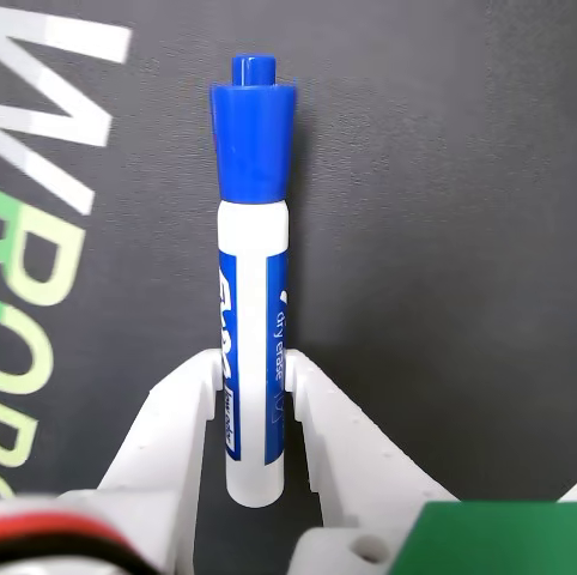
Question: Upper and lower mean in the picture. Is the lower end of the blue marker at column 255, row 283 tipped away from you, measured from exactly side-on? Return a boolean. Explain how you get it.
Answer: Ends: lower column 256, row 506; upper column 254, row 55
Axis, upper to lower (right, down, forward): x=-0.03, y=0.93, z=0.37
Result: true

